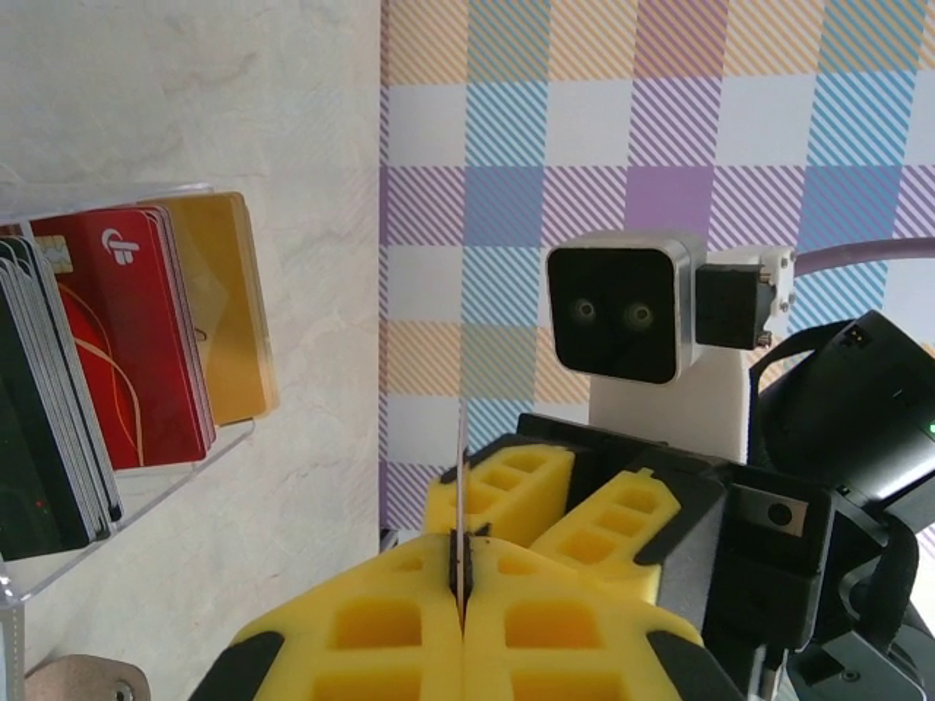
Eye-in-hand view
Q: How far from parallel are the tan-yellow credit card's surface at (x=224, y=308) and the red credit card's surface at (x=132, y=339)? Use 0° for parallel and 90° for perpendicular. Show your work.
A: Normal (right, down, forward): x=0.49, y=0.32, z=-0.81
Other normal: x=0.32, y=0.36, z=-0.88
Result: 11°
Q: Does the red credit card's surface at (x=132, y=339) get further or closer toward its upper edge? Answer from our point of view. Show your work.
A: Normal (right, down, forward): x=0.32, y=0.36, z=-0.88
Result: Closer
